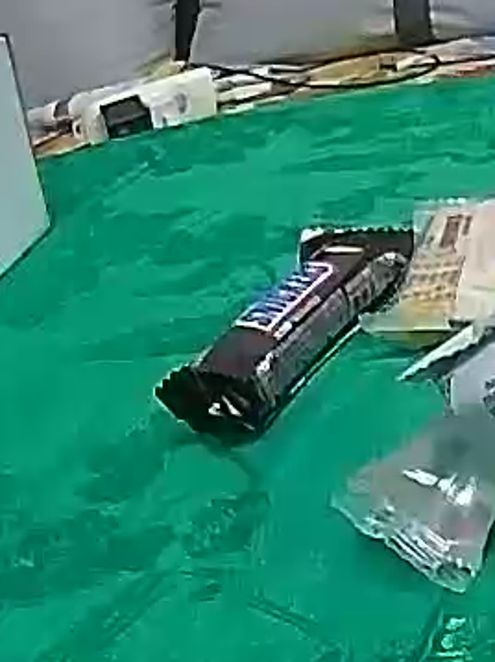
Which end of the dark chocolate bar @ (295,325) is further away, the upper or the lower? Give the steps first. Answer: Ends: upper (403,222); lower (193,433)
Axis, lower to upper (right, down, forward): (0.42, -0.43, 0.80)
Result: upper
